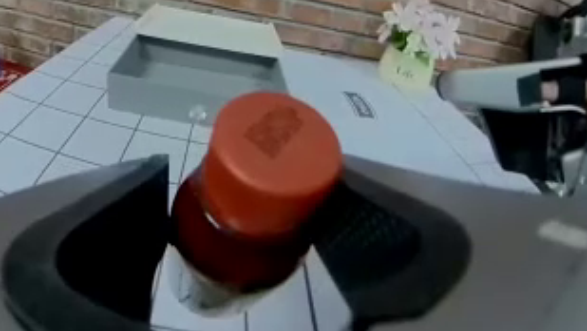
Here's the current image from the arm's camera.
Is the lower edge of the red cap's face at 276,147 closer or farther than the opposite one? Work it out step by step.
Normal (right, down, forward): [0.35, -0.44, -0.83]
Result: Closer
